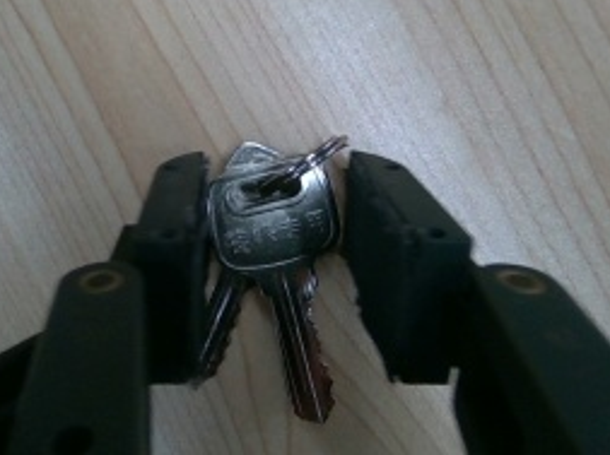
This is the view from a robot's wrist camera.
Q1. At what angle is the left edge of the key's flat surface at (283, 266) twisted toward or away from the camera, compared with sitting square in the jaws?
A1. 3 deg toward

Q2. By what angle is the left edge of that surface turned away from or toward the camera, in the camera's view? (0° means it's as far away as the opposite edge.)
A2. 9 deg toward

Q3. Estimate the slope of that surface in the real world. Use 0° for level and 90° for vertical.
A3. 5 deg

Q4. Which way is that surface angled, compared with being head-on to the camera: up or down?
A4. down

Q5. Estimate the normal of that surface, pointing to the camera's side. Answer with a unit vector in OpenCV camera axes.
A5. x=0.19, y=0.14, z=-0.97

